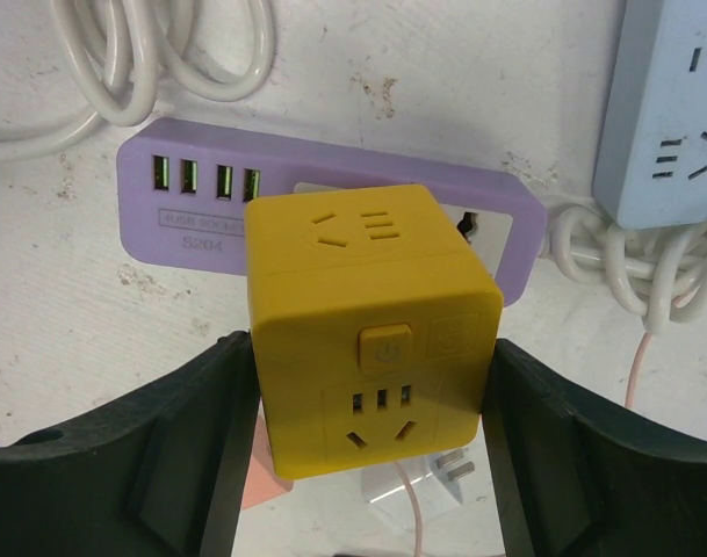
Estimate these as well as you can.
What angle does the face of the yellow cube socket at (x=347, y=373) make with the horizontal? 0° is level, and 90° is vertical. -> 8°
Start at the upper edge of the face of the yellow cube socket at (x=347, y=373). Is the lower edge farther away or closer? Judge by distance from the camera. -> farther away
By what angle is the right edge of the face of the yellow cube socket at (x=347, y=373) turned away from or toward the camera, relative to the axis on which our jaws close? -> away by 11°
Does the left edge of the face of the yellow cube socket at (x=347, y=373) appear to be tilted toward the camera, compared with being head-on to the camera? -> yes
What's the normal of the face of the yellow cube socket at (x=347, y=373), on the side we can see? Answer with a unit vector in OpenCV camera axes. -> (0.16, 0.53, -0.83)
